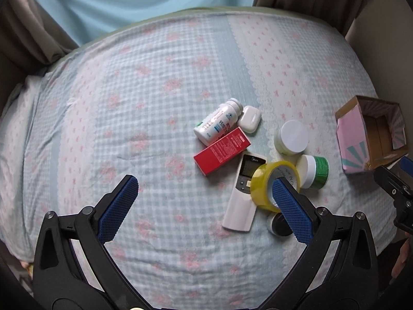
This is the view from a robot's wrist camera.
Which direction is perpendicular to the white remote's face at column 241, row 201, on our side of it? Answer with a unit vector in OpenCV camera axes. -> x=0.03, y=-0.20, z=-0.98
